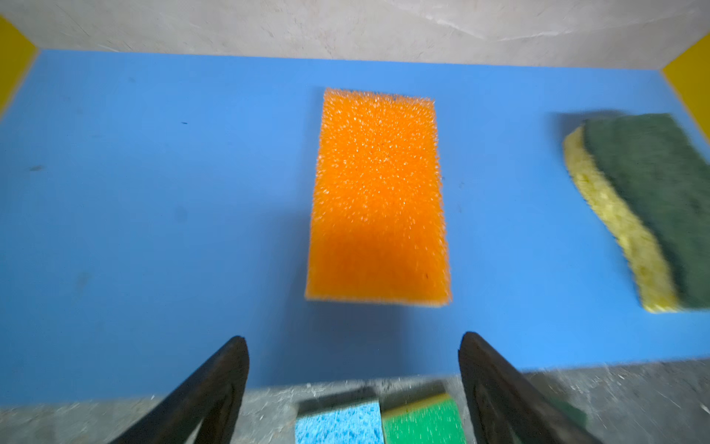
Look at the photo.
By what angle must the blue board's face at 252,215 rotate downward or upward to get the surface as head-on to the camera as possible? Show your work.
Normal (right, down, forward): [0.07, -0.34, -0.94]
Result: turn it down by 22 degrees
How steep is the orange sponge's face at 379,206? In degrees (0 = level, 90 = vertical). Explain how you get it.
Normal (right, down, forward): [0.05, -0.34, -0.94]
Up: [0.07, -0.34, -0.94]
Result: 1 degree
